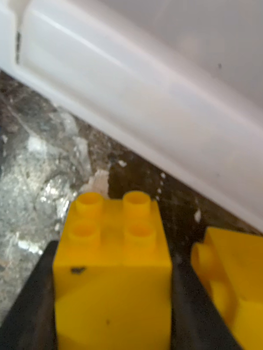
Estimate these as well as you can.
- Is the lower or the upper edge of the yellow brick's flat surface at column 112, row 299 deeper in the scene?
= lower
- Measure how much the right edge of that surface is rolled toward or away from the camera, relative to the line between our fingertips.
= 1 degree toward
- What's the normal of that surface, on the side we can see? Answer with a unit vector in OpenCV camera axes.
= [0.06, 0.36, -0.93]
